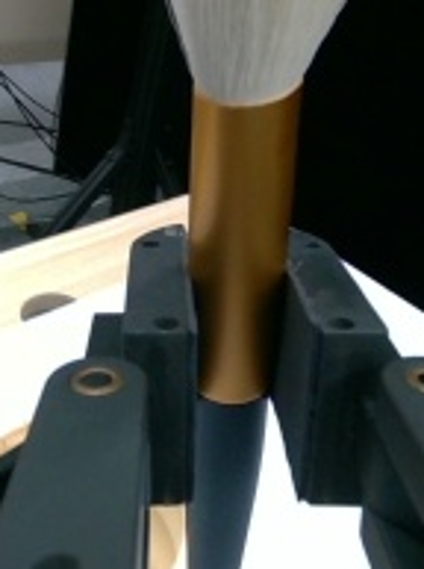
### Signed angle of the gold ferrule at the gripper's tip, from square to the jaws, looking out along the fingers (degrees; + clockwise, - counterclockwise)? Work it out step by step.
Ends: lower (x=230, y=403); upper (x=246, y=87)
Axis, upper to lower (right, down, forward): (-0.04, 0.91, 0.40)
Fingers: (-0.06, -0.37, 0.93)
Result: 1

